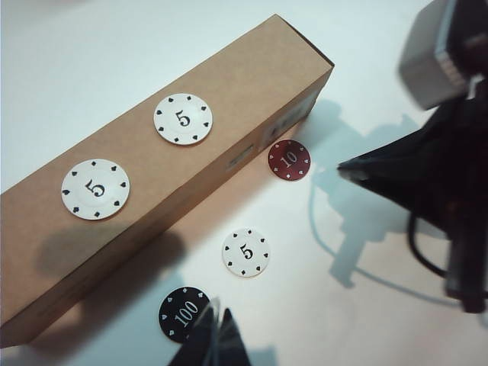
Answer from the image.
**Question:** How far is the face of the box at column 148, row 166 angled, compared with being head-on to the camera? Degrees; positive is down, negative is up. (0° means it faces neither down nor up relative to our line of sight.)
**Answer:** -21

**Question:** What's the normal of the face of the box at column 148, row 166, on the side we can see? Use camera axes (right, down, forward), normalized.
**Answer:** [0.13, -0.31, -0.94]

